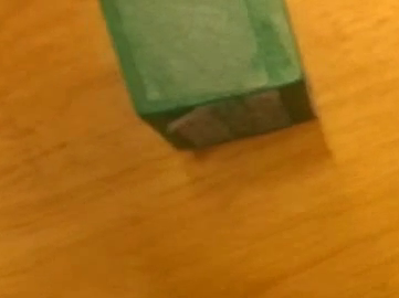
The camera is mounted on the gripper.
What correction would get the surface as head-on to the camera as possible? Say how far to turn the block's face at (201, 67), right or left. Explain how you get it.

Normal (right, down, forward): (-0.16, -0.10, -0.98)
Result: Turn it 9° right.

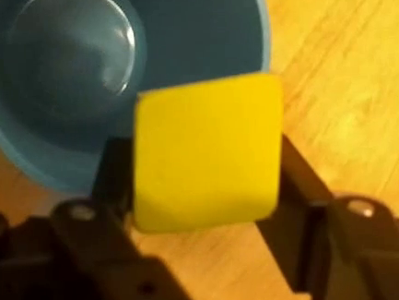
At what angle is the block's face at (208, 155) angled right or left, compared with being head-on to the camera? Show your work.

Normal (right, down, forward): (0.12, 0.16, -0.98)
Result: 8° right.

